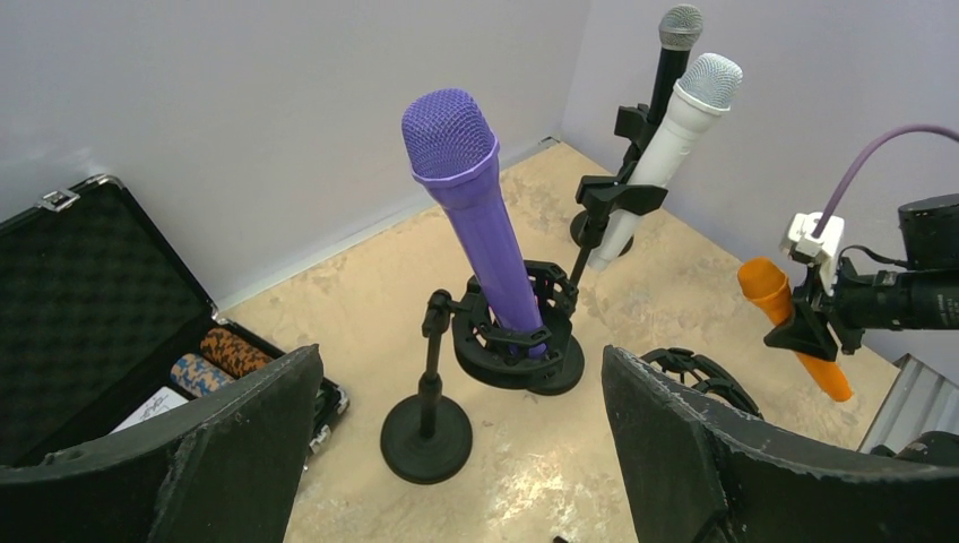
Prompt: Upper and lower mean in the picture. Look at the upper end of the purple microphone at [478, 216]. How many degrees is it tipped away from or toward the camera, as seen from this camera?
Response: 43 deg toward

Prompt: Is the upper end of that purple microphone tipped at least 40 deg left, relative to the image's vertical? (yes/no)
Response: no

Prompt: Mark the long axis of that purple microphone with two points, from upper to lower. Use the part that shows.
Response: [429, 93] and [524, 333]

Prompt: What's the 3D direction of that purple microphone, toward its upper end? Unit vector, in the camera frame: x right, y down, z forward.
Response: x=-0.28, y=-0.64, z=-0.72

